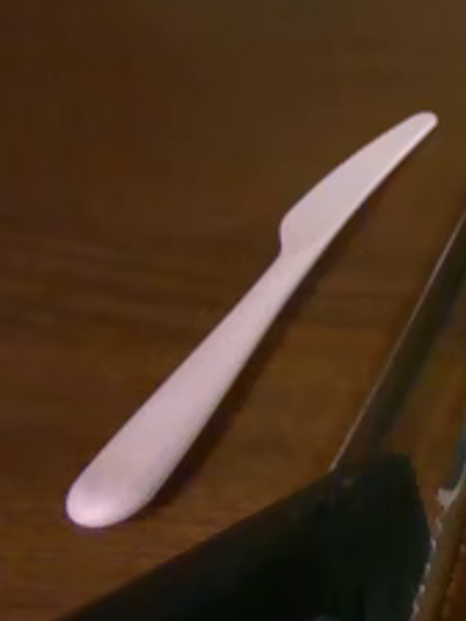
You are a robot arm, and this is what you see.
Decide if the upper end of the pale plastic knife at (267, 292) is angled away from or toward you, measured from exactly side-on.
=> Away
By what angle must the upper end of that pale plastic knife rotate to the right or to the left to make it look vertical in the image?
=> Turn it 37 degrees left
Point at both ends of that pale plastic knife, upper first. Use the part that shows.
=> (412, 101) and (88, 527)
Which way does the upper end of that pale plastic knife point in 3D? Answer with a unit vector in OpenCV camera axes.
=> (0.47, -0.75, 0.47)
